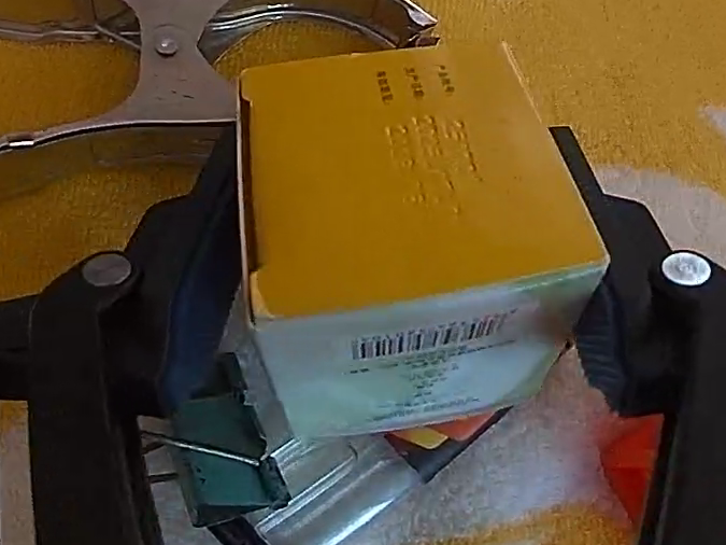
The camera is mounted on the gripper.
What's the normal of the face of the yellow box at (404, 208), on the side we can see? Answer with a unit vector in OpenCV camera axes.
(-0.03, -0.49, -0.87)

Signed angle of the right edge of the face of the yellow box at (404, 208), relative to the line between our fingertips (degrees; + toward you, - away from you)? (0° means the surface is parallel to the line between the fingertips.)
0

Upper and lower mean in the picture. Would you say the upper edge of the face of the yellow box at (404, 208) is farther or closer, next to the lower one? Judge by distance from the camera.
Farther

